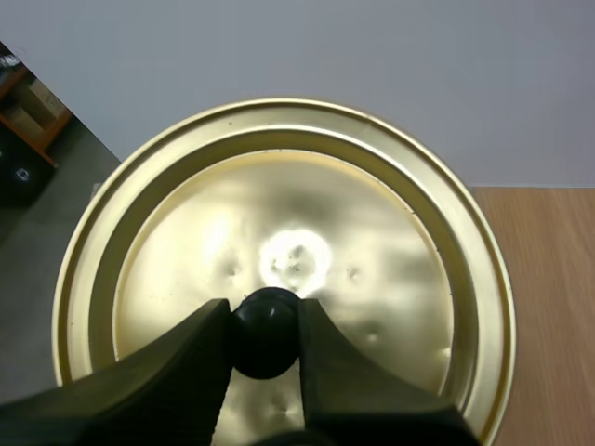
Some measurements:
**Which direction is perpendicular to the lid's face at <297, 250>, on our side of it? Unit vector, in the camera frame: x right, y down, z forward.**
x=-0.07, y=-0.19, z=-0.98

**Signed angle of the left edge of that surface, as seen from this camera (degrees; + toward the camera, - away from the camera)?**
-4

